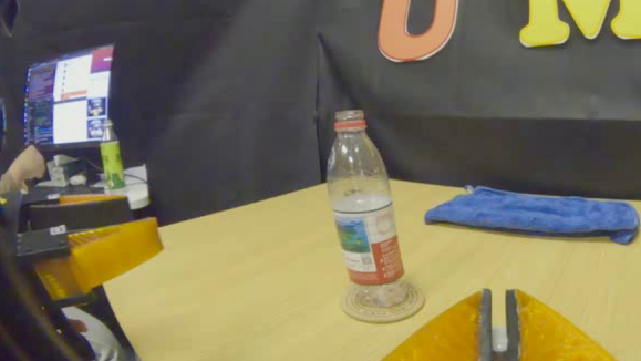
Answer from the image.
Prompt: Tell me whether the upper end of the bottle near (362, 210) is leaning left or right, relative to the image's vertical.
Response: Left.

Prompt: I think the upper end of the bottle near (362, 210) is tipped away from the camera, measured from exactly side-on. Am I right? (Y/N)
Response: N

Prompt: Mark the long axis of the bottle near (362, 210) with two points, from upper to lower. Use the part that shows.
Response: (351, 110) and (383, 308)

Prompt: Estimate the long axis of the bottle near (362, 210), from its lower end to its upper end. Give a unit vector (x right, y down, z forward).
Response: [-0.11, -0.98, -0.16]

